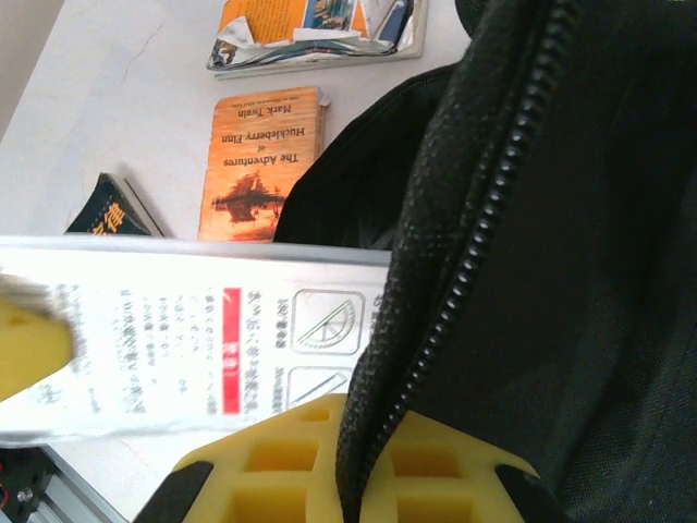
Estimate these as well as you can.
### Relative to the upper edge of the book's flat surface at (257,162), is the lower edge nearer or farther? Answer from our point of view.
nearer

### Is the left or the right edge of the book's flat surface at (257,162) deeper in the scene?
the left edge

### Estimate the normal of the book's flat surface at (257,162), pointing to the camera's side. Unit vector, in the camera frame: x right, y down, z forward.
[-0.28, -0.21, -0.93]

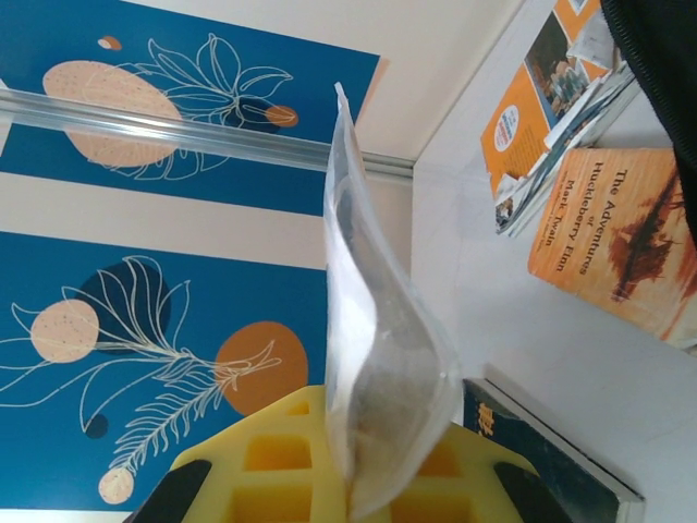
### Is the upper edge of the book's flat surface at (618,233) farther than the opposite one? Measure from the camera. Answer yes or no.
yes

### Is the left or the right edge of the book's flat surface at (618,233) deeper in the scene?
the left edge

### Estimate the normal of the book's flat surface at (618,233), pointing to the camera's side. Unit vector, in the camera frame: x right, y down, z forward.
[-0.96, -0.22, -0.18]

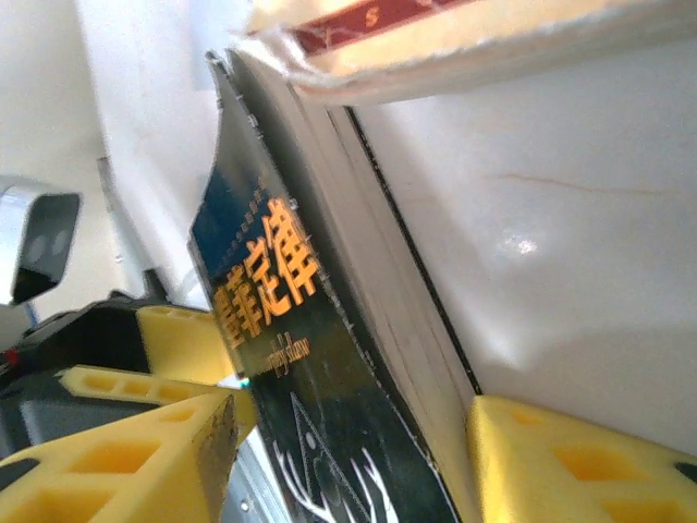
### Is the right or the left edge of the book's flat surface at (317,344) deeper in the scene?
the left edge

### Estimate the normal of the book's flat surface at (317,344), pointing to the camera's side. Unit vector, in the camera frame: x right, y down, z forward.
[-0.80, 0.27, -0.54]

